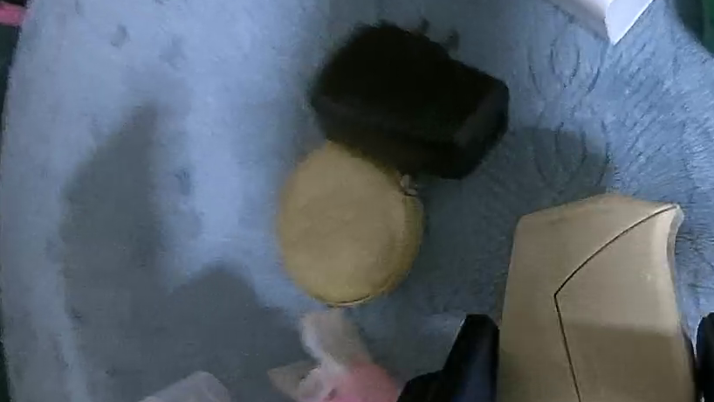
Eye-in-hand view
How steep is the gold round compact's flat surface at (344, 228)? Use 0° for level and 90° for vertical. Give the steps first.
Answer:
Normal (right, down, forward): (-0.46, -0.14, -0.88)
Up: (-0.50, -0.09, -0.86)
Result: 4 degrees
